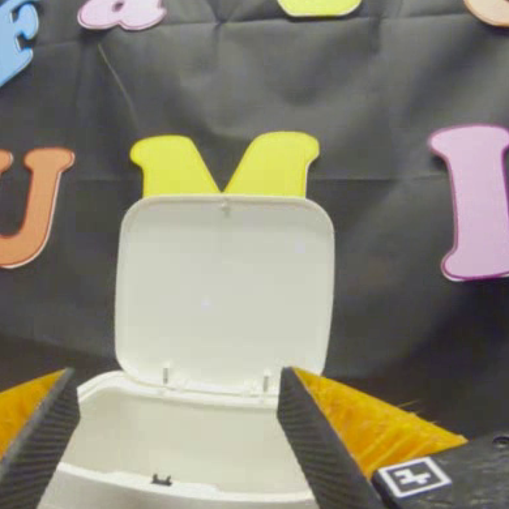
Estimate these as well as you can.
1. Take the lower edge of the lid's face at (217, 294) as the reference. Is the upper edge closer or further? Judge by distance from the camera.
closer
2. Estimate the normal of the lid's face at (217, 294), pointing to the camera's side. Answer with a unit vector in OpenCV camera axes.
(-0.04, 0.09, -1.00)
